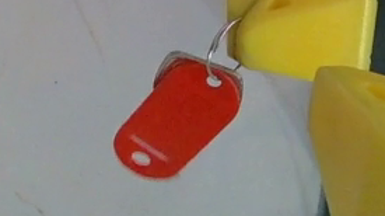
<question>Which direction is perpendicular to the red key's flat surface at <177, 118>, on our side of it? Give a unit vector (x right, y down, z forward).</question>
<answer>(-0.14, 0.58, -0.80)</answer>
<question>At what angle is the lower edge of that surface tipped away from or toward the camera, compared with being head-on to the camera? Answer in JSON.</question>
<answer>{"direction": "away", "degrees": 37}</answer>
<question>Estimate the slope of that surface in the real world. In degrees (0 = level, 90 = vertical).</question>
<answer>77°</answer>
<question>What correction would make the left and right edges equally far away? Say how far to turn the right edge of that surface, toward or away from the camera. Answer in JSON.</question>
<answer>{"turn": "away", "degrees": 12}</answer>
